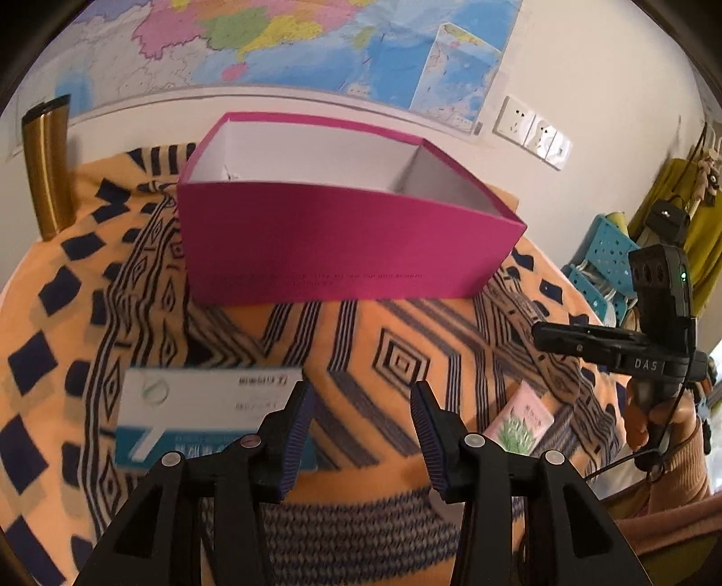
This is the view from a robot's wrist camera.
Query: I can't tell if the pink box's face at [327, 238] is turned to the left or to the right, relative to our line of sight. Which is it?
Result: right
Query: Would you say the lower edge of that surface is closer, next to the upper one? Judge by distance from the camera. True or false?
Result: false
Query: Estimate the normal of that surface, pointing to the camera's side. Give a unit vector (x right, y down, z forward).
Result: [0.27, 0.73, -0.62]
